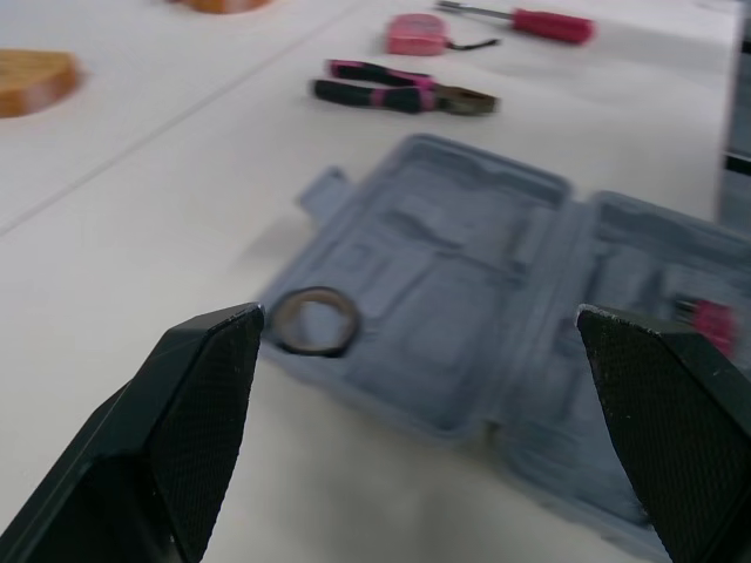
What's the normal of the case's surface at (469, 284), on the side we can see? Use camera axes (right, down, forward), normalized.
(-0.01, -0.65, -0.76)
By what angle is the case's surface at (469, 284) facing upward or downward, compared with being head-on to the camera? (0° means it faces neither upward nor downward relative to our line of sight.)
41° up
